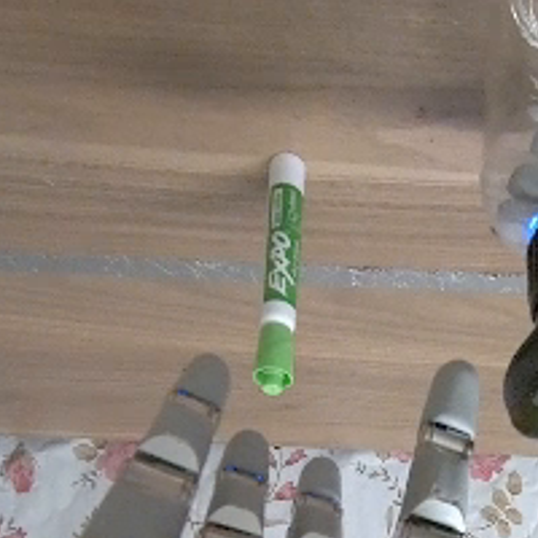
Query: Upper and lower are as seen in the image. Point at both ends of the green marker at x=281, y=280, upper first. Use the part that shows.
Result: x=290, y=154 and x=272, y=394
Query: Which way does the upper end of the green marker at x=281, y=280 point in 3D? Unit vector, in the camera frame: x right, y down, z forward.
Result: (0.10, -0.79, 0.60)
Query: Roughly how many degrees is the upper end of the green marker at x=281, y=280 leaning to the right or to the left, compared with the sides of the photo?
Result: To the right by 4°
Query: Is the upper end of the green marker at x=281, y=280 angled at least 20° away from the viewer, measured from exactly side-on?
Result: Yes
